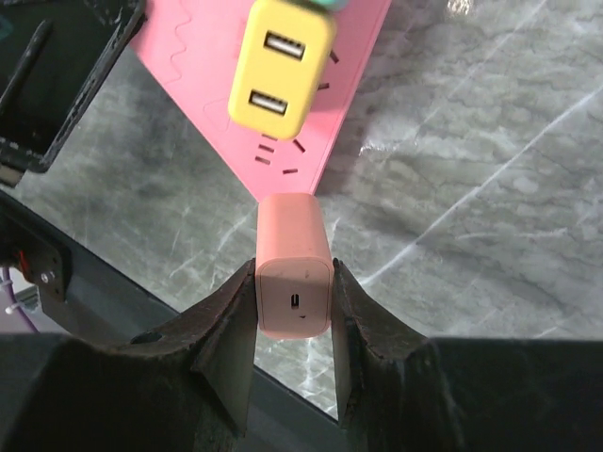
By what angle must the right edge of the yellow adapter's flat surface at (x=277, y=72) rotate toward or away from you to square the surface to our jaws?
Turn it 6 deg away from me
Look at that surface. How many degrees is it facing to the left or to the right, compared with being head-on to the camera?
11 deg left
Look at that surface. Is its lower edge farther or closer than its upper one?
Farther
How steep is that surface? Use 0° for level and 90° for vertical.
22 deg
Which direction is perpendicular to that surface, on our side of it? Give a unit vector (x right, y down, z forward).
[-0.13, 0.52, -0.84]
